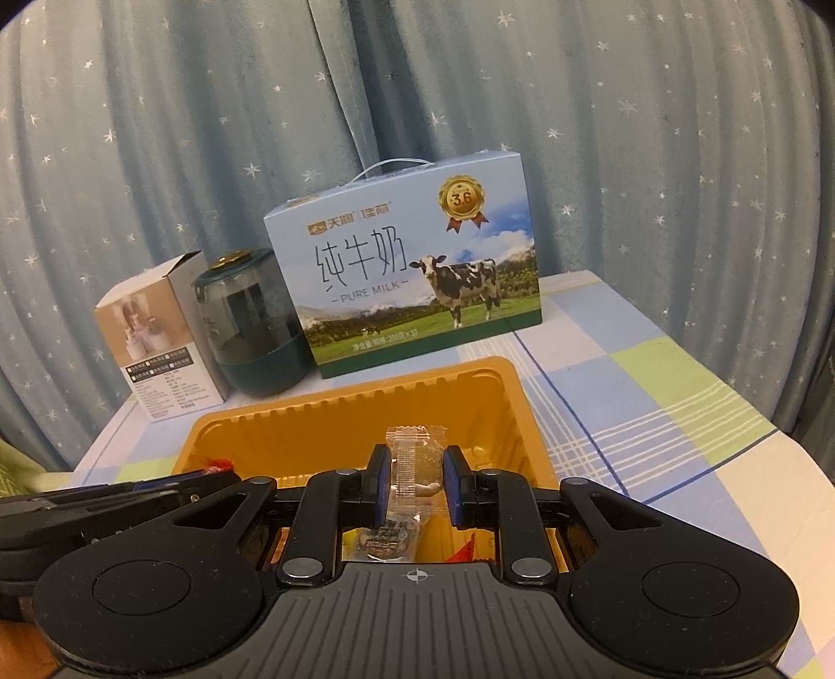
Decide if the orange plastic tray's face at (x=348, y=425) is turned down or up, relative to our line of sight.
down
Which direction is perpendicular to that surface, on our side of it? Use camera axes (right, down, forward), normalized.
(-0.01, 0.33, -0.95)
